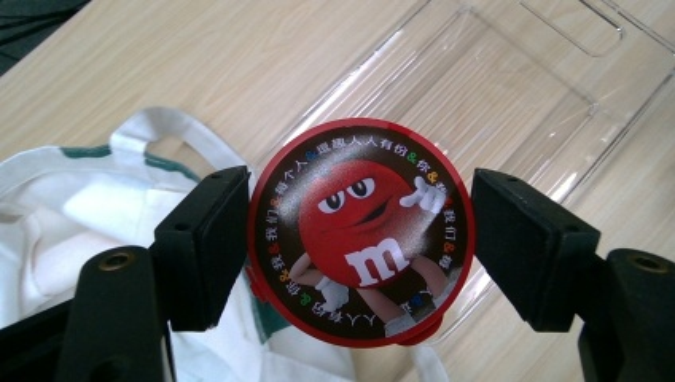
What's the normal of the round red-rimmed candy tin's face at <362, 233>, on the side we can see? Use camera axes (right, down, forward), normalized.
x=-0.01, y=-0.06, z=-1.00
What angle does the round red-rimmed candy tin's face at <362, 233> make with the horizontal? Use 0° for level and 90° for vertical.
7 degrees.
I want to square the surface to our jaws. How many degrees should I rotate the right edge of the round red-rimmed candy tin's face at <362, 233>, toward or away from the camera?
Turn it away from the camera by 1 degree.
